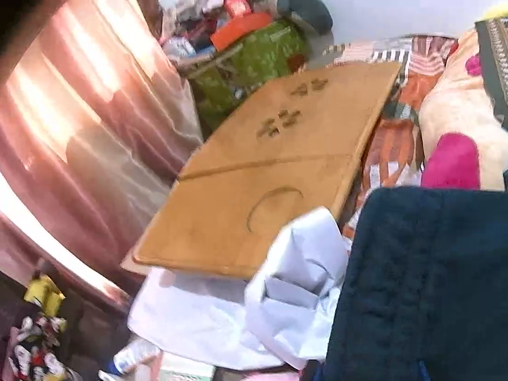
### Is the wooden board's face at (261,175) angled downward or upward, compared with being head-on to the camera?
Upward.

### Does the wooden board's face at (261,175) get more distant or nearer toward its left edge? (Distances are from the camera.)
More distant.

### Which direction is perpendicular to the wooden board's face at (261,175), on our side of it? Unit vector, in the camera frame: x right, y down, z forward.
[-0.50, -0.67, -0.55]

